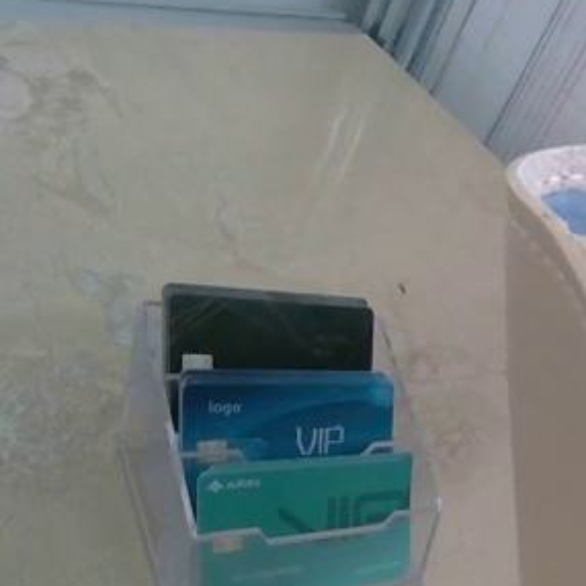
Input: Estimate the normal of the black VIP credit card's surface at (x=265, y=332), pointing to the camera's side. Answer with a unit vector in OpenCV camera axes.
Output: (0.35, -0.12, -0.93)
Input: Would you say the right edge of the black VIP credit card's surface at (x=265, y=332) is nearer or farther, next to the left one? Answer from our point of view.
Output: Farther.
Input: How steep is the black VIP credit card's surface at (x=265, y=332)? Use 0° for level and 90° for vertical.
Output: 40°.
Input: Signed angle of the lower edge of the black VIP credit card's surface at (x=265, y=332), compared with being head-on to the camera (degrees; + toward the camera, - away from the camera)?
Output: 5
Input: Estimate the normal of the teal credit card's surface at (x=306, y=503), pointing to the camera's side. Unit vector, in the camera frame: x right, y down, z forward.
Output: (0.40, -0.17, -0.90)
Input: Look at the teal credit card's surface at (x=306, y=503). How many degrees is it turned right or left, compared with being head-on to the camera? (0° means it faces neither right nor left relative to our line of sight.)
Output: 24° right.
